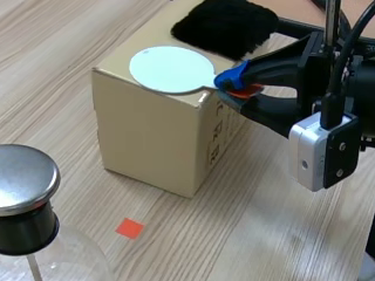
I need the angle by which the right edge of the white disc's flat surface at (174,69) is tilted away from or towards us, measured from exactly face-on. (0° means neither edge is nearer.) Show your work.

Normal (right, down, forward): [0.04, -0.76, -0.64]
Result: 3 deg away from us

